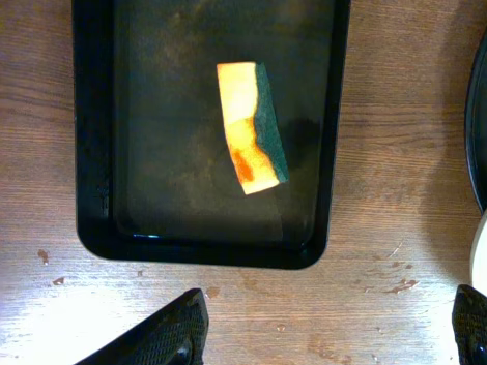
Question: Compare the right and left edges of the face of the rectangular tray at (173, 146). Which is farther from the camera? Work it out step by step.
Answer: Normal (right, down, forward): [-0.14, 0.15, -0.98]
Result: The left edge

